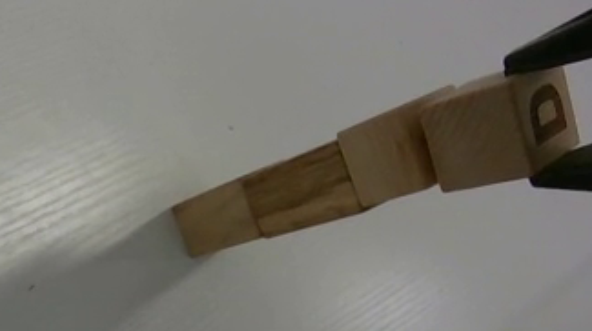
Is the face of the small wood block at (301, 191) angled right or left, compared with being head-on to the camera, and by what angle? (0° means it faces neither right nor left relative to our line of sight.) left by 44 degrees
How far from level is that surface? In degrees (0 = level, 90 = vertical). 90 degrees
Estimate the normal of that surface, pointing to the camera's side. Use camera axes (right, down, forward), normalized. (-0.67, 0.27, -0.69)
